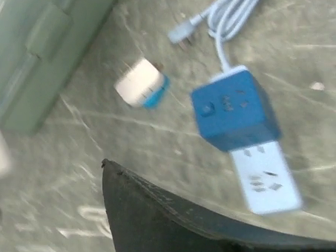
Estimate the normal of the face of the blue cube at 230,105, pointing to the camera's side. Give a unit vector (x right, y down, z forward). (-0.46, -0.27, -0.85)
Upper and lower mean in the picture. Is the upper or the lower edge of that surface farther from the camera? Upper.
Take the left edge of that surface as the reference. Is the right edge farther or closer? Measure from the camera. Closer.
